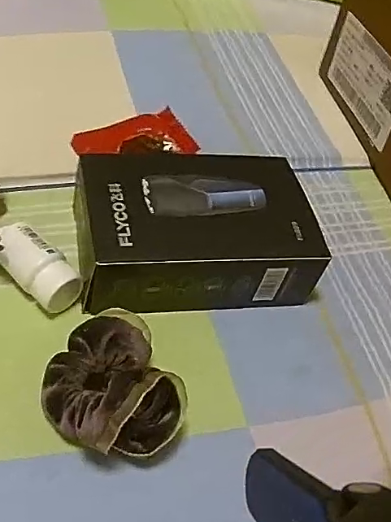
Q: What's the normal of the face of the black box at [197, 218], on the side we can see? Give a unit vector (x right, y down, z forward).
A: (0.21, -0.61, -0.76)
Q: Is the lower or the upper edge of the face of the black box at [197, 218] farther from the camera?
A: upper
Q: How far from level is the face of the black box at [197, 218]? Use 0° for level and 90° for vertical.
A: 1 degree
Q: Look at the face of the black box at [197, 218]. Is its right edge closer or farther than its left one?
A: farther
